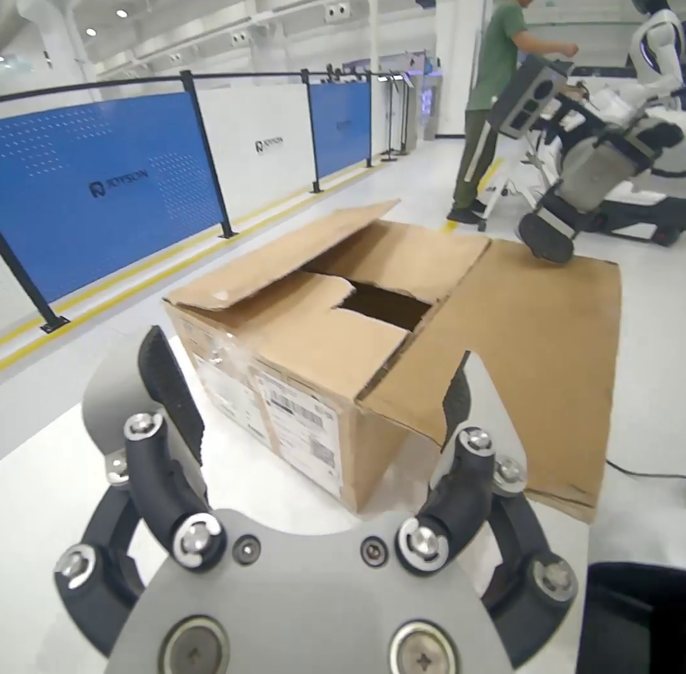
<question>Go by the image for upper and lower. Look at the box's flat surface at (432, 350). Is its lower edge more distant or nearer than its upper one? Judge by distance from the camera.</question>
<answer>nearer</answer>
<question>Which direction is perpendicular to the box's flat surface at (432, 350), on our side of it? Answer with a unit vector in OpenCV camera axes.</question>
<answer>(0.00, -0.75, -0.66)</answer>
